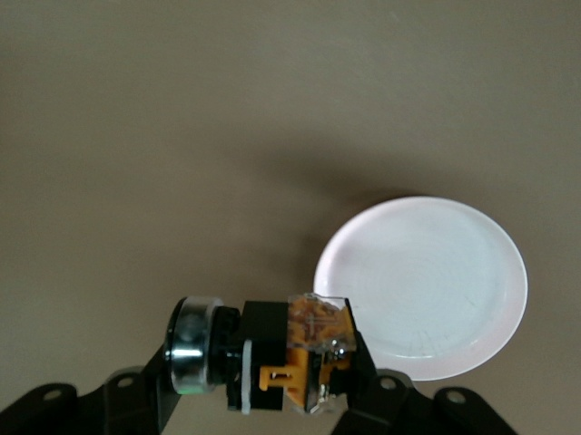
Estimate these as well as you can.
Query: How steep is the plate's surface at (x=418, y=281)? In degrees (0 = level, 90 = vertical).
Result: 1 degree
